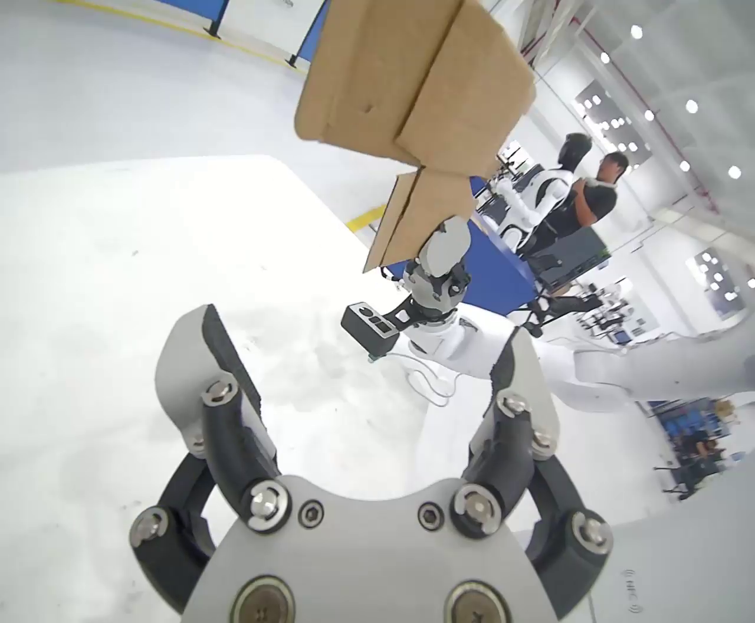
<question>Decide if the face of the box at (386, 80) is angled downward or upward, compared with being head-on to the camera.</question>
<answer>Down.</answer>
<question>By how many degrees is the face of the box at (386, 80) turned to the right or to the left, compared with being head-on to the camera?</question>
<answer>40° right.</answer>
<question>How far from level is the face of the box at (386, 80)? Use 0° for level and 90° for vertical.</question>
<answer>75°.</answer>
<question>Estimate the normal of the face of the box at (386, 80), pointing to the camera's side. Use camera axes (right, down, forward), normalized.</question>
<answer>x=0.60, y=0.67, z=-0.44</answer>
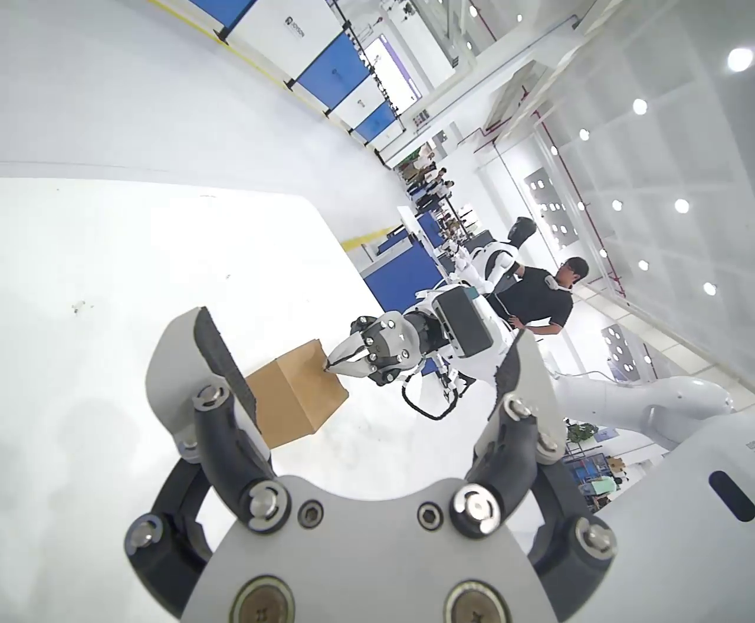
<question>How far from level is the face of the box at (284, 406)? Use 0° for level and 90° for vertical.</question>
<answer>82°.</answer>
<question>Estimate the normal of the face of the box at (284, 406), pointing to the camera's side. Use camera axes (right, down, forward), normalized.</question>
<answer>x=-0.19, y=0.13, z=-0.97</answer>
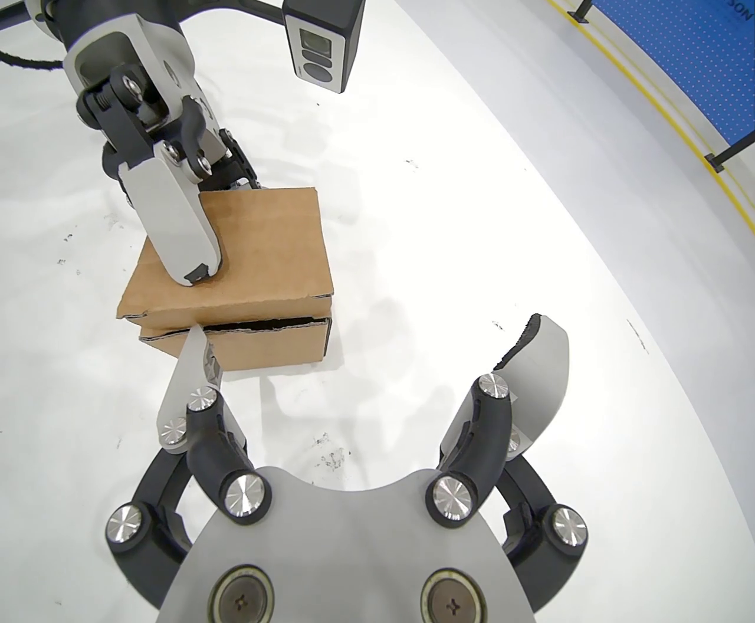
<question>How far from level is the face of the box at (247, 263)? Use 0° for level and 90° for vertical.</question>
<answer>14°.</answer>
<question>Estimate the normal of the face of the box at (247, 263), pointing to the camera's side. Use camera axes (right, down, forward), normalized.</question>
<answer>x=0.08, y=-0.50, z=-0.87</answer>
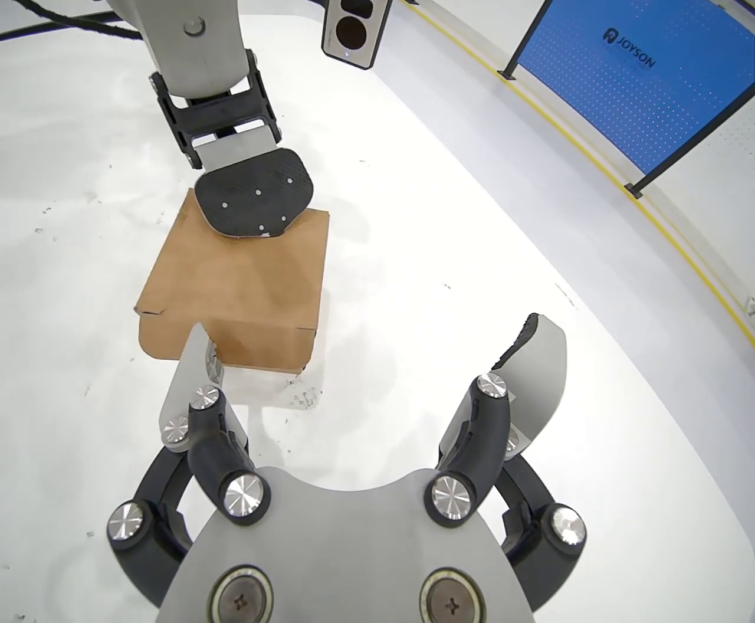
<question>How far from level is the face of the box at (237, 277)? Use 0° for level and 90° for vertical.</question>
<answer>0°.</answer>
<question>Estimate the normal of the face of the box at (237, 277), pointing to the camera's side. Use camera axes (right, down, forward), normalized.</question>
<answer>x=0.26, y=-0.42, z=-0.87</answer>
